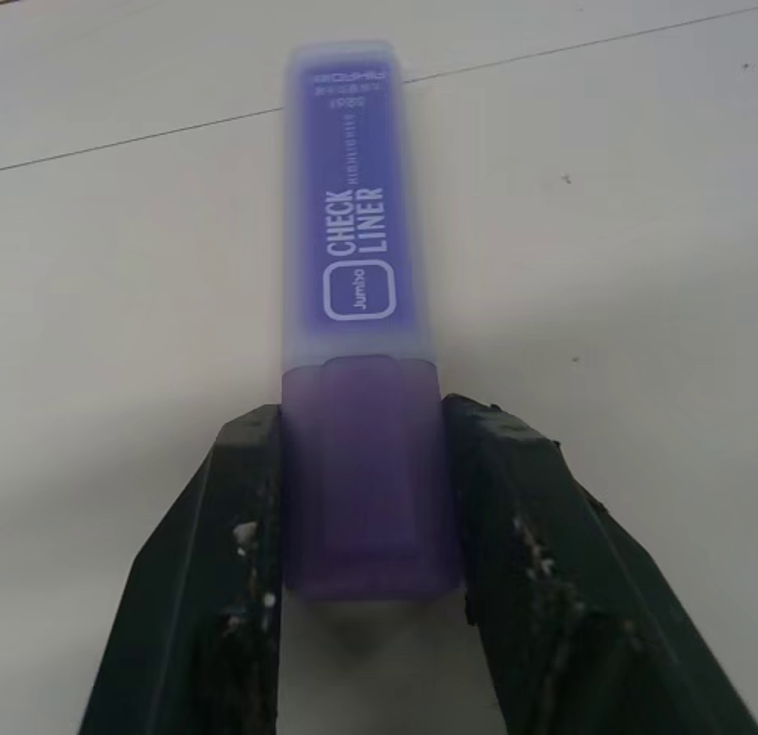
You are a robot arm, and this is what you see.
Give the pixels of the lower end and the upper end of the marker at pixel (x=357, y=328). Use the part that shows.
(x=373, y=599) and (x=339, y=43)
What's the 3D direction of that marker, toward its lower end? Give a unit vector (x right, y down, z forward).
[0.07, 0.89, -0.45]
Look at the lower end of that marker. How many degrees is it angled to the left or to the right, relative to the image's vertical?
3 deg right.
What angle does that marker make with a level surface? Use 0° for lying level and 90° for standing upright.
1 deg.
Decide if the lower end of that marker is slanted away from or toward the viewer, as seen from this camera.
Toward.
